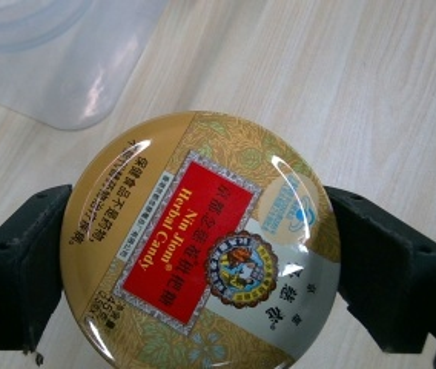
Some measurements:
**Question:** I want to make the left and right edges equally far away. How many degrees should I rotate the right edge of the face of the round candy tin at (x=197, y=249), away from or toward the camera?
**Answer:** turn it 6 degrees toward the camera

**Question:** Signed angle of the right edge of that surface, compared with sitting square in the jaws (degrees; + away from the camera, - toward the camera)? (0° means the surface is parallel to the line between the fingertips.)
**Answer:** 0

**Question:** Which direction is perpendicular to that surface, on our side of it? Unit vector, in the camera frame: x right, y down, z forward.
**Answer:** x=0.16, y=-0.13, z=-0.98

